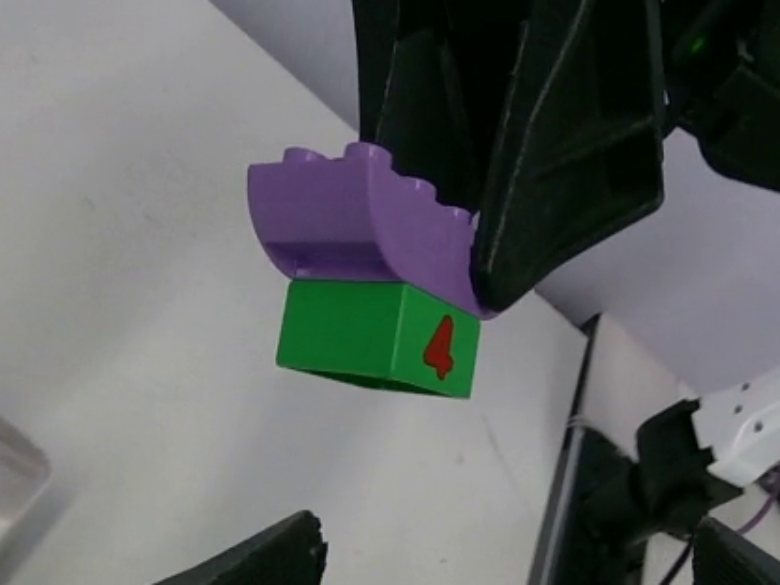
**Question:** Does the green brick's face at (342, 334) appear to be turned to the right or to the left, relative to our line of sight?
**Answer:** left

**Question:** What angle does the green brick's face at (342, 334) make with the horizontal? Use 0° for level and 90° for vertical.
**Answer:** 73 deg

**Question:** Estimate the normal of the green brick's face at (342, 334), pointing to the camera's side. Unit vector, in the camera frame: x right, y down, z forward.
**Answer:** (-0.54, -0.15, -0.83)

